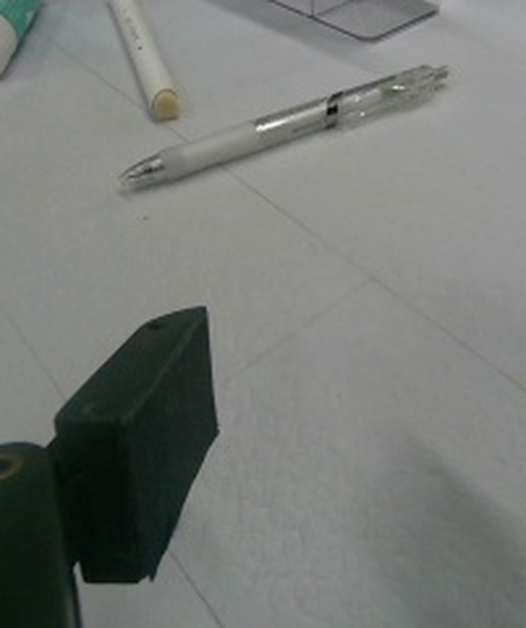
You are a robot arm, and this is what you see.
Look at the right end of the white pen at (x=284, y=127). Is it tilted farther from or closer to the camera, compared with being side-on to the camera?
Farther.
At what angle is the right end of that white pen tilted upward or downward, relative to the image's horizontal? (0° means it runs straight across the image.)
Up by 18°.
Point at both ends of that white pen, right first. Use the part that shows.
(x=447, y=75) and (x=121, y=180)
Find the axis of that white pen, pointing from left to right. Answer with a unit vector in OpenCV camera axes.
[0.90, -0.39, 0.18]
